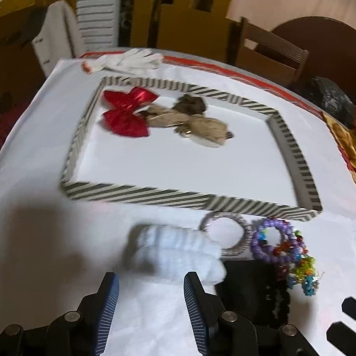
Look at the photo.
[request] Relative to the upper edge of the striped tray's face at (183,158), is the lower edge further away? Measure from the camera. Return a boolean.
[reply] False
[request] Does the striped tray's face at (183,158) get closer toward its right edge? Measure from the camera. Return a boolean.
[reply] False
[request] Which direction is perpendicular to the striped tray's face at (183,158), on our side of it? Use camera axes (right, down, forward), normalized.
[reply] (0.22, -0.57, -0.79)
